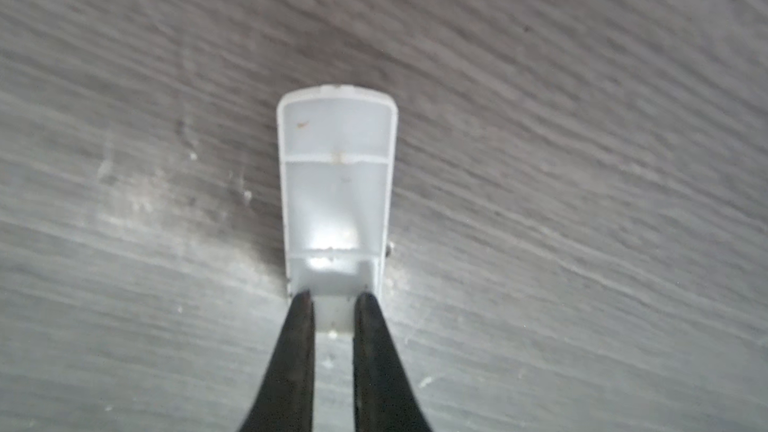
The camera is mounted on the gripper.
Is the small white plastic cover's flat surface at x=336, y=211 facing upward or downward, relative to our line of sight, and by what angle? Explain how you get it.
Normal (right, down, forward): [0.16, 0.56, -0.81]
Result: 34 degrees down

